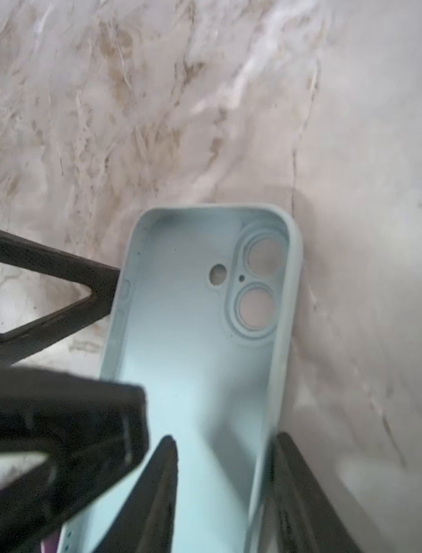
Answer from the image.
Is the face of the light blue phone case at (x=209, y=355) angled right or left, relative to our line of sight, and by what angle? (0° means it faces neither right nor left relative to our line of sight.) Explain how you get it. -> Normal (right, down, forward): (-0.49, -0.21, -0.85)
Result: left by 30 deg
